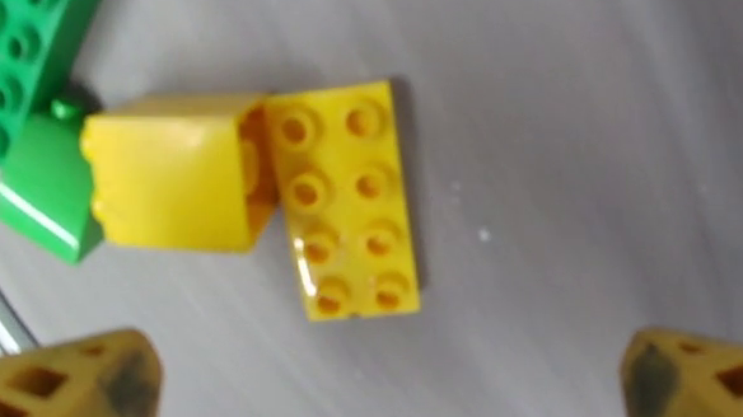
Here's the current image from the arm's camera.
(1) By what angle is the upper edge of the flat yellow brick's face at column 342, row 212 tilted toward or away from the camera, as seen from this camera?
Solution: toward by 22 degrees
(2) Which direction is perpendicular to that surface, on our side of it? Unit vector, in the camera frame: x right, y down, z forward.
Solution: (0.00, 0.36, -0.93)
